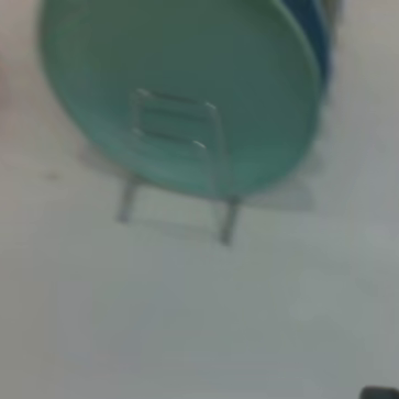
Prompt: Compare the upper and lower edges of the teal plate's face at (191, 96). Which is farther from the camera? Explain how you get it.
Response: Normal (right, down, forward): [-0.24, 0.68, -0.69]
Result: Lower.

